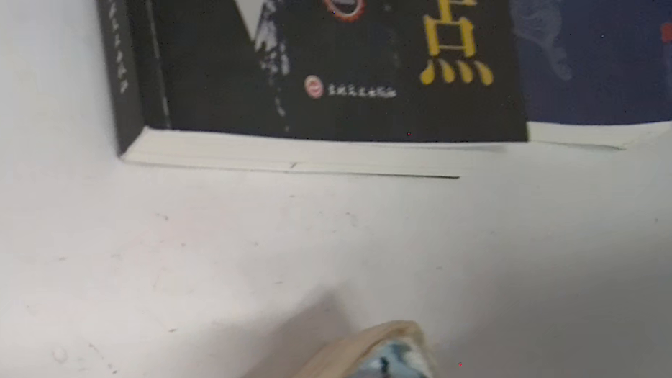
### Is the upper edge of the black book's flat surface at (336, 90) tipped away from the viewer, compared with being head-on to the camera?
Yes.

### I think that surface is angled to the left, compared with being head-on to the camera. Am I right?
No.

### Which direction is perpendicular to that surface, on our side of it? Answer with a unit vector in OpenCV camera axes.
x=0.70, y=-0.38, z=-0.60

